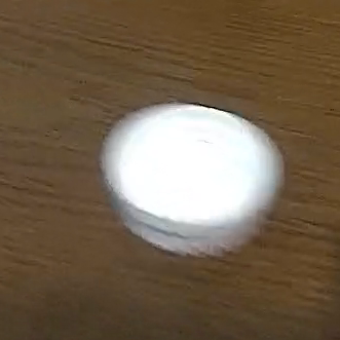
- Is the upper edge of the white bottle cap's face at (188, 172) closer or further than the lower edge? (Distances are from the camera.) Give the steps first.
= Normal (right, down, forward): (0.05, -0.65, -0.76)
Result: further
